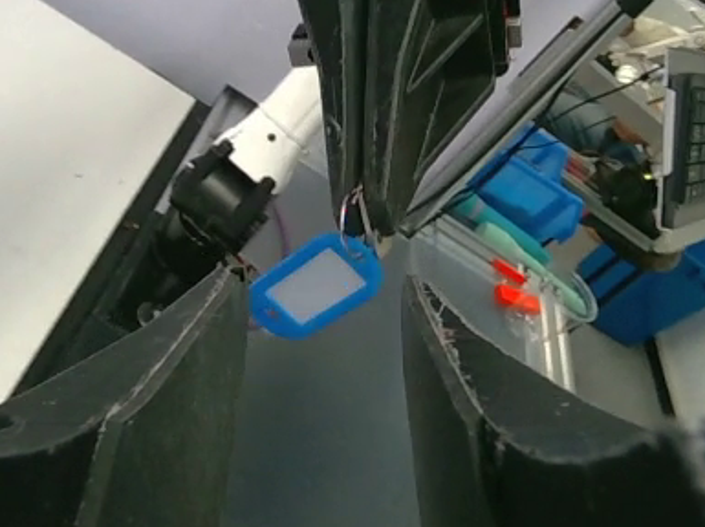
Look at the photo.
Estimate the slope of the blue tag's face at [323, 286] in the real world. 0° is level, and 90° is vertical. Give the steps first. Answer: Normal (right, down, forward): [-0.08, 0.56, -0.83]
Up: [0.58, -0.55, -0.60]
Result: 82°
